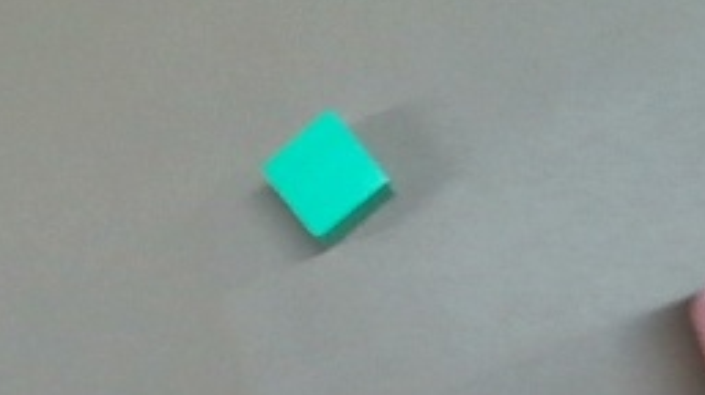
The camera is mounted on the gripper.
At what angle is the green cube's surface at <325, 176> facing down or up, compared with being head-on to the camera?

6° up

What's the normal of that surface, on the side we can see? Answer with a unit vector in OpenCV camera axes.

(-0.13, -0.09, -0.99)

